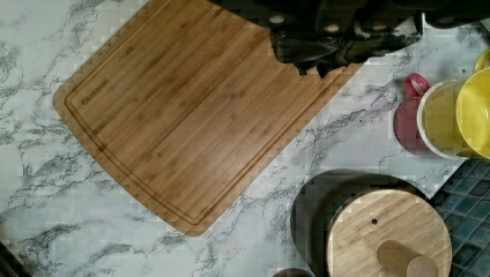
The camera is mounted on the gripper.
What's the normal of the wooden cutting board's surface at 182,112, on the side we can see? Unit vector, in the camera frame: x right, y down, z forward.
[0.04, -0.02, -1.00]
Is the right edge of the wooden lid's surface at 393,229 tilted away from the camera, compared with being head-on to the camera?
Yes.
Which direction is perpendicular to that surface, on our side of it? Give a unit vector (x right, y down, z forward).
[0.08, -0.09, -0.99]
